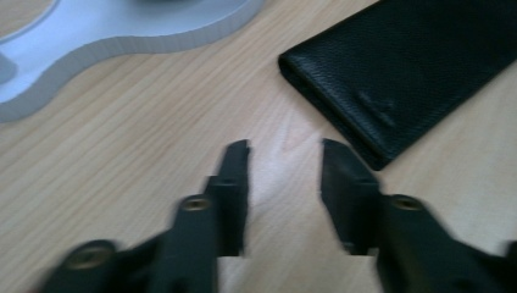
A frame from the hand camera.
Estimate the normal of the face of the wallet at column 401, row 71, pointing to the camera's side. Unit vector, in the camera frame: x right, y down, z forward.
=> x=0.04, y=-0.40, z=-0.91
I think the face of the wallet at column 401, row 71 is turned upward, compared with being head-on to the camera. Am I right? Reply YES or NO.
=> YES
